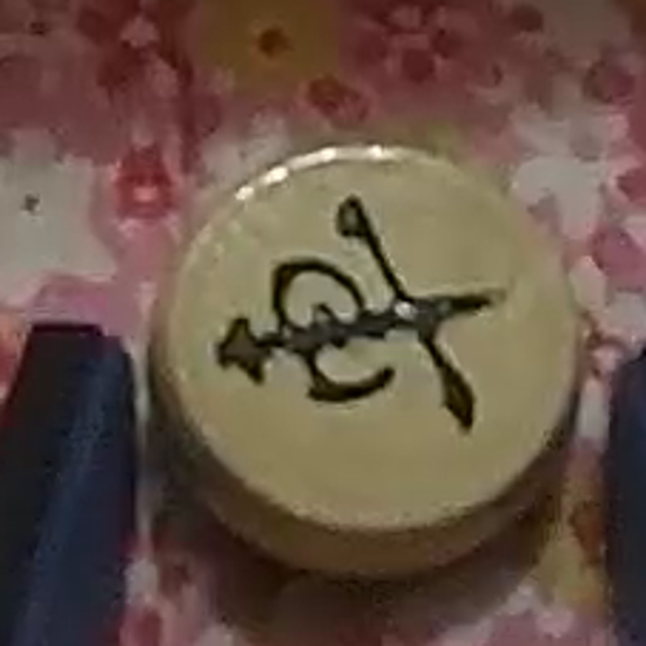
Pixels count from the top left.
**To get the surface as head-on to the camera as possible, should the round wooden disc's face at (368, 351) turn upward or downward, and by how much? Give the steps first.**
Normal (right, down, forward): x=0.00, y=-0.37, z=-0.93
Result: turn it downward by 21 degrees

